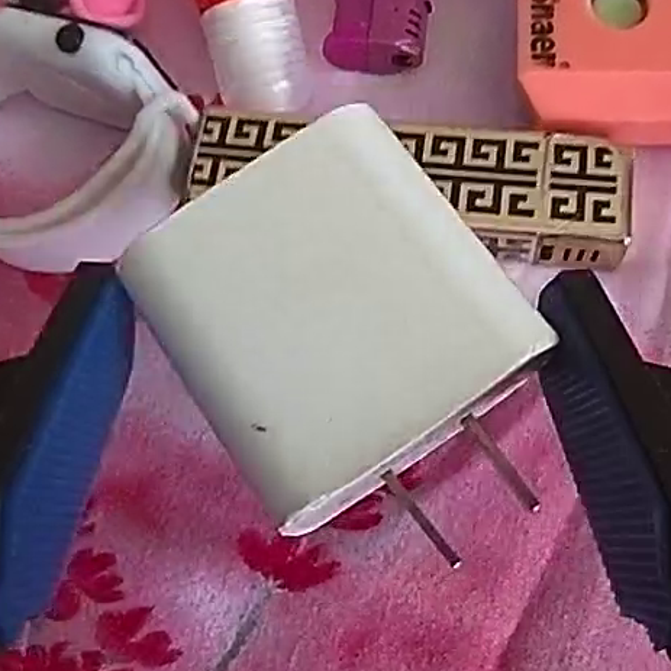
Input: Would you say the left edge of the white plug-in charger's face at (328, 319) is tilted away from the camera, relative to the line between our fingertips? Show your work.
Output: Normal (right, down, forward): x=-0.14, y=-0.22, z=-0.97
Line between the fingertips: x=1.00, y=0.00, z=0.02
Result: Yep
